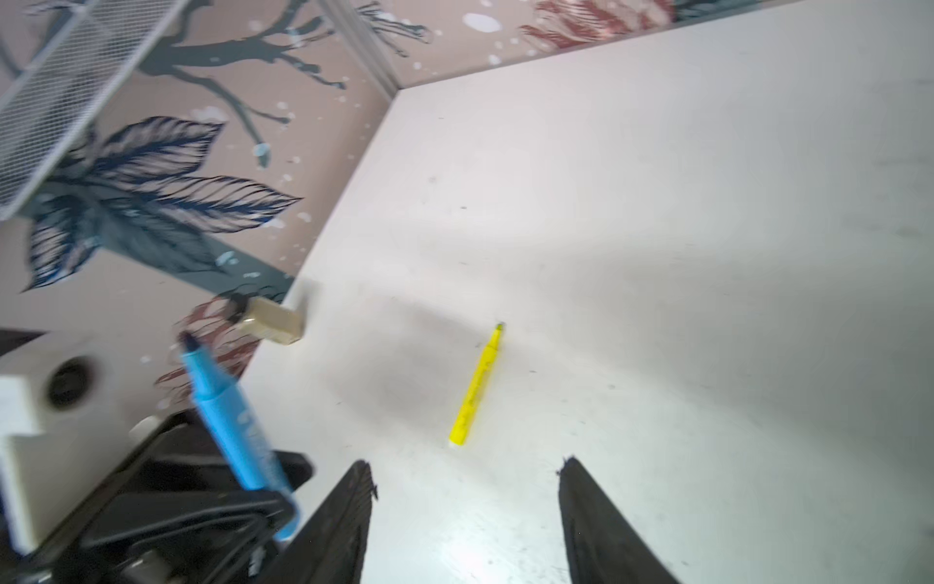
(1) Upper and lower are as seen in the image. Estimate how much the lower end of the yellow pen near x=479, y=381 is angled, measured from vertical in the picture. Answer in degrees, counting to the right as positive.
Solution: -21
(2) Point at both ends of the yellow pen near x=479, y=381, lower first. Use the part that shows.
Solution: x=454, y=444 and x=501, y=322
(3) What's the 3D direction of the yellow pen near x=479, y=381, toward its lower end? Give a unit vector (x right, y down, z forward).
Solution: x=-0.40, y=0.89, z=-0.23
